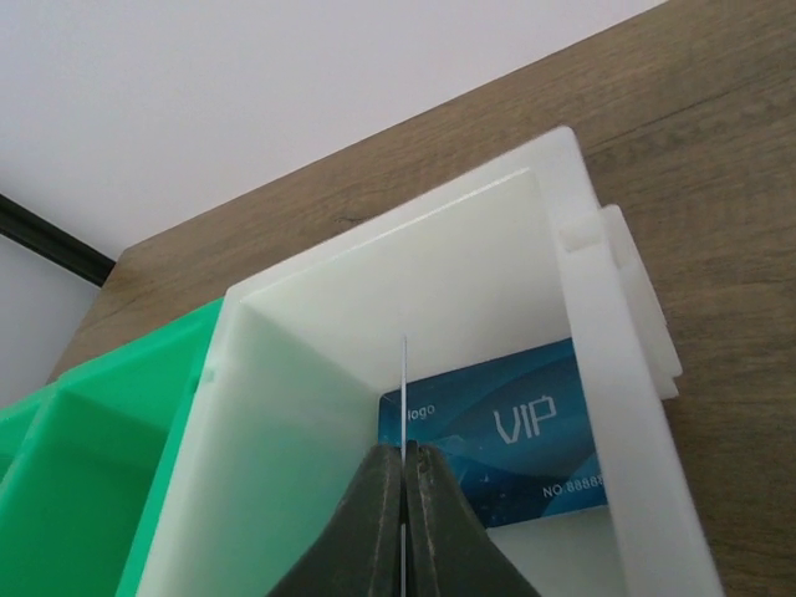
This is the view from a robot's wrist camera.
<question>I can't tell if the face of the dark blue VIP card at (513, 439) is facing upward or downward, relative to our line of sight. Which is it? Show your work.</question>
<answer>Normal (right, down, forward): [-0.57, -0.47, -0.67]
Result: Up</answer>
